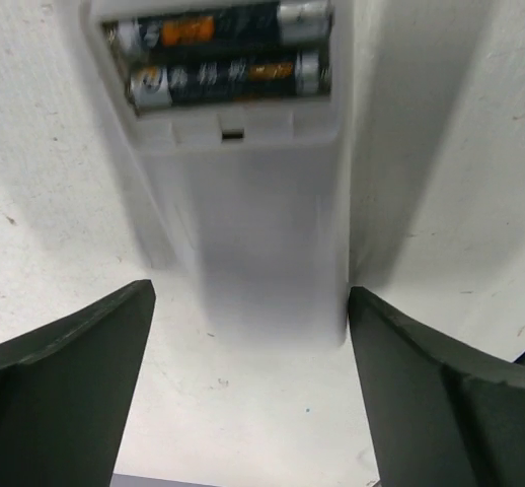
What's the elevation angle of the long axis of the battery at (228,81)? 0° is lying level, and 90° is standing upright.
0 degrees.
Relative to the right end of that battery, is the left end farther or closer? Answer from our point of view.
Farther.
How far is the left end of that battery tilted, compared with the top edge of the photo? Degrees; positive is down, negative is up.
6
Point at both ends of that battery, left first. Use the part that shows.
(127,92) and (328,70)
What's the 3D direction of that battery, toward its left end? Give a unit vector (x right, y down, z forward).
[-0.98, 0.03, 0.19]
